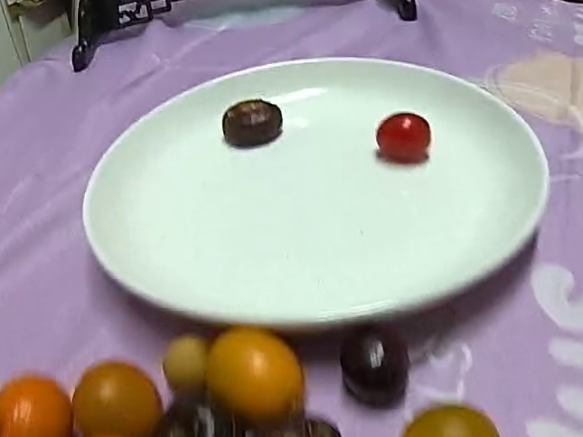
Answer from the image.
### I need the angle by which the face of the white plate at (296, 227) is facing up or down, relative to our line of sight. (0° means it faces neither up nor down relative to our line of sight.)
up by 51 degrees

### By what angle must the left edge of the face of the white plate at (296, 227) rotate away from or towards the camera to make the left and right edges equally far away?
turn it towards the camera by 10 degrees

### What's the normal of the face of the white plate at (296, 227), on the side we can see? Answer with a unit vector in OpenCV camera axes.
x=-0.12, y=-0.78, z=-0.61

